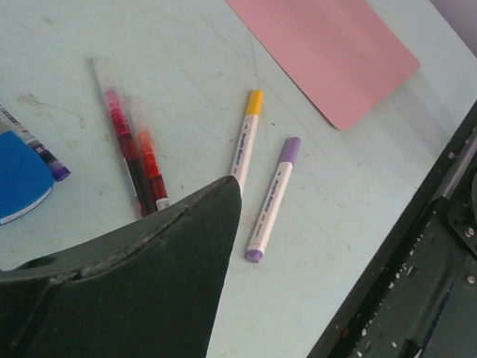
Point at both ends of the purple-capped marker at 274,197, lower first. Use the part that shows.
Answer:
251,262 and 296,136
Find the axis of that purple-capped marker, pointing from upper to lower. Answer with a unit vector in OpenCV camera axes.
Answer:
[-0.34, 0.80, -0.49]
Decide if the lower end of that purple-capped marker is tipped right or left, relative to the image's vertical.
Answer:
Left
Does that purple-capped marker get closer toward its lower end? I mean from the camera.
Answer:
Yes
